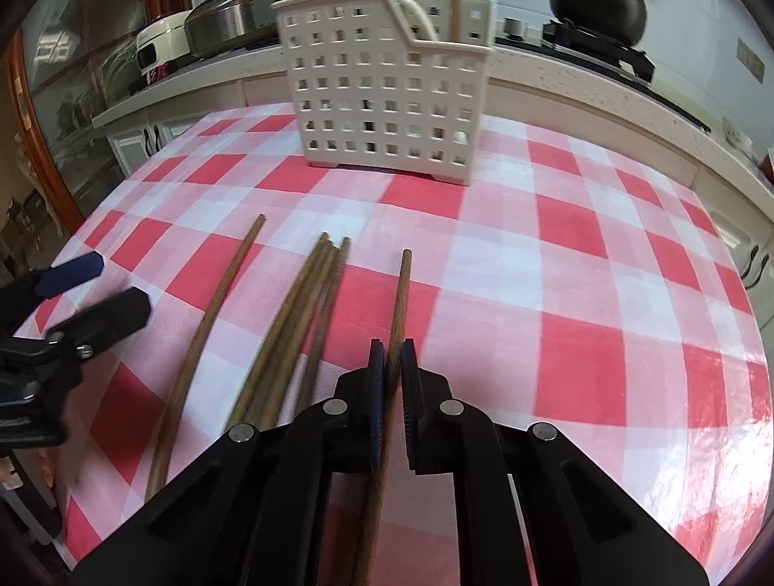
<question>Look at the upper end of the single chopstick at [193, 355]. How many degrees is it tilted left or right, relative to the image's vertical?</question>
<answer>Right by 21 degrees</answer>
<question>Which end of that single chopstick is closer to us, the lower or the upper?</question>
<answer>Lower</answer>
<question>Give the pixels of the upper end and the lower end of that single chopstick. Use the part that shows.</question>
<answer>[263, 214] and [152, 503]</answer>
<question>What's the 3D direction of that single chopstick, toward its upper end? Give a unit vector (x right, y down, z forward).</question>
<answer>[0.12, -0.81, 0.58]</answer>
